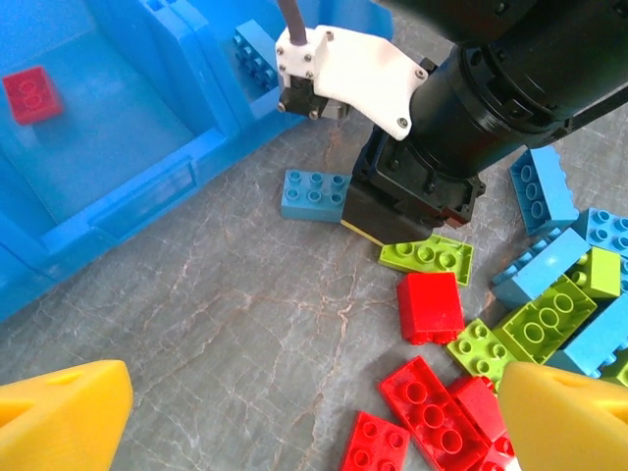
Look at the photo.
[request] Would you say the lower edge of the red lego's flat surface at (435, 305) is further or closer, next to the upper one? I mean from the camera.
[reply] closer
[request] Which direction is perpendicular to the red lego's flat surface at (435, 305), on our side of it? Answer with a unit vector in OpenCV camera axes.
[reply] [0.04, -0.40, -0.91]
